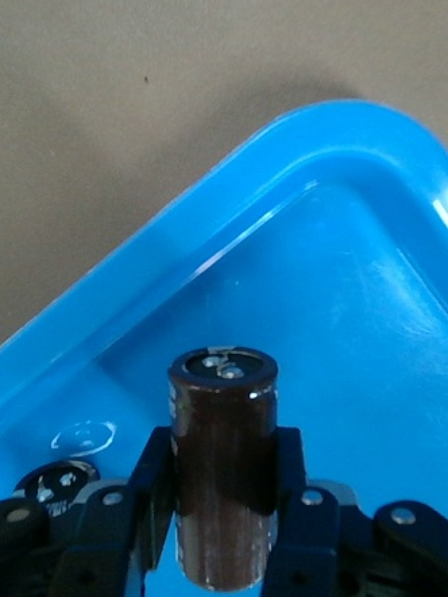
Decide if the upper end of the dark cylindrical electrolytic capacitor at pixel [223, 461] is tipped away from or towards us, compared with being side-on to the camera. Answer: Towards us
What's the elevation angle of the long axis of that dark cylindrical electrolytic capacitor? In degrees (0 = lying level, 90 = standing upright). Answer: 2°
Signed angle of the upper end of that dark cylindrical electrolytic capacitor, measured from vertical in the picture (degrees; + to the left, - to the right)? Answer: 1
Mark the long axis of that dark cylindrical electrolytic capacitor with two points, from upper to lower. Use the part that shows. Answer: [221, 347] and [225, 591]
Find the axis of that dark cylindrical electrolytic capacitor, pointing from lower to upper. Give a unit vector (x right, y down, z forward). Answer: x=-0.02, y=-0.96, z=-0.27
